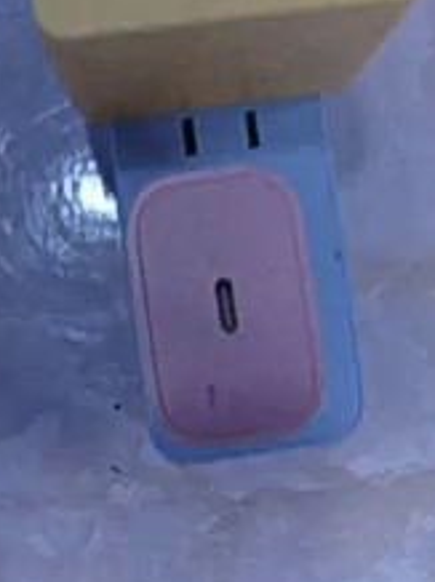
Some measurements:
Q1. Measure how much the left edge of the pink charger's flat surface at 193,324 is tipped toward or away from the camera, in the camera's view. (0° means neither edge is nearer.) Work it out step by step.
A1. Normal (right, down, forward): (0.04, -0.04, -1.00)
Result: 1 degree toward the camera.

